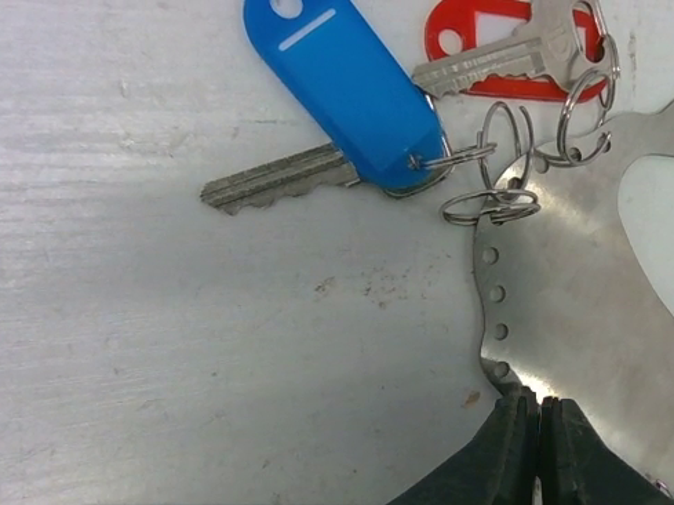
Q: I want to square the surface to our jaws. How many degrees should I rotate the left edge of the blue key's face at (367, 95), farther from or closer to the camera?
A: Turn it farther from the camera by 26°.
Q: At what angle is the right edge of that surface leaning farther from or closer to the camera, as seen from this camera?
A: Farther by 10°.
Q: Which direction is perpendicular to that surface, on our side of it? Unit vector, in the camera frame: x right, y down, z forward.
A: x=0.12, y=0.04, z=-0.99
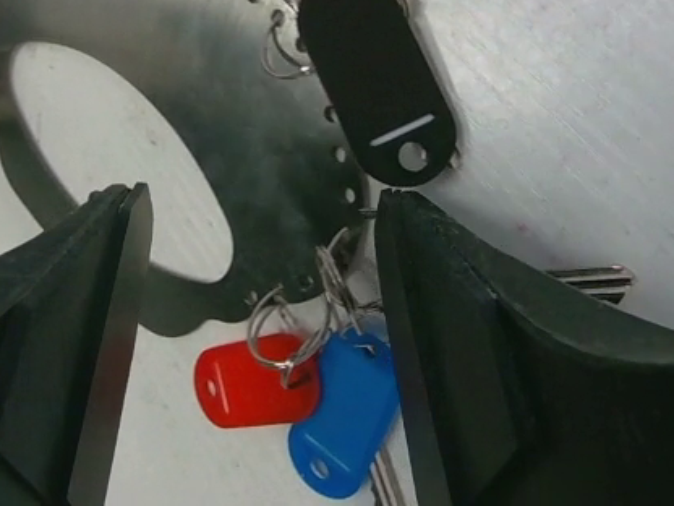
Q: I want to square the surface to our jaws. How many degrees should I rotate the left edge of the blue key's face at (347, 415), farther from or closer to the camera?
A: Turn it closer to the camera by 39°.
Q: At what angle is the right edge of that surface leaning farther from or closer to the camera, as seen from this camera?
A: Closer by 36°.
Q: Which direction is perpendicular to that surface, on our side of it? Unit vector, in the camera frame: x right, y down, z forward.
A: x=-0.55, y=0.19, z=-0.81
